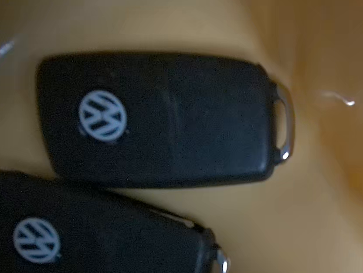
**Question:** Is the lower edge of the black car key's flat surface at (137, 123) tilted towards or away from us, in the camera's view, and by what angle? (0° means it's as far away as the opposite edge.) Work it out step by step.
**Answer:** Normal (right, down, forward): [-0.34, -0.11, -0.93]
Result: Towards by 8 degrees

